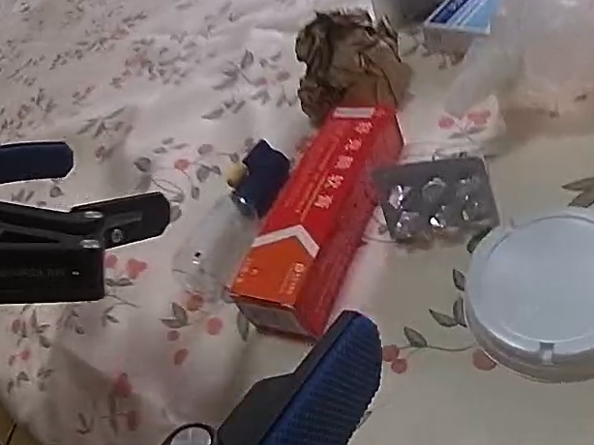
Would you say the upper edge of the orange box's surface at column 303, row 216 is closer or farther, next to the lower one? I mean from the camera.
Farther.
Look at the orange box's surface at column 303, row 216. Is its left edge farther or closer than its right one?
Farther.
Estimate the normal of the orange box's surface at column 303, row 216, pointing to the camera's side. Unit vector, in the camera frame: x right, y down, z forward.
x=-0.37, y=-0.65, z=-0.66
